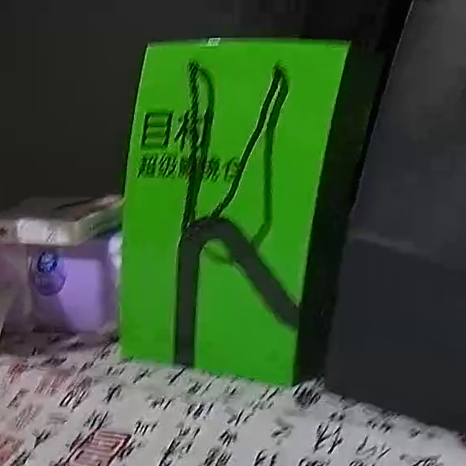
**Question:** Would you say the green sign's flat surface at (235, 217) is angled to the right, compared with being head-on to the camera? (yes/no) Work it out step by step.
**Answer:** Normal (right, down, forward): [-0.44, 0.17, -0.88]
Result: No.

